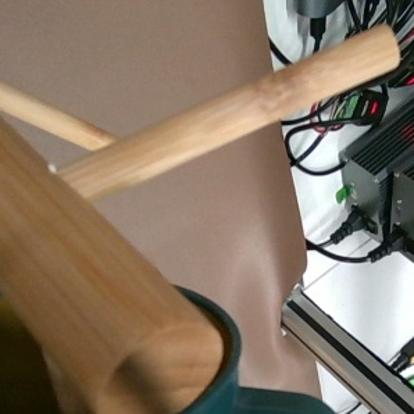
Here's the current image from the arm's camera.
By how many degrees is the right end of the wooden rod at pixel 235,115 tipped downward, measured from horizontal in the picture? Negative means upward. -24
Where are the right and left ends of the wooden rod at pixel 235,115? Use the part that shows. 396,42 and 71,190
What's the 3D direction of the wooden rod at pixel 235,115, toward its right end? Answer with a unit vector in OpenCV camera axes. [0.89, -0.45, 0.00]
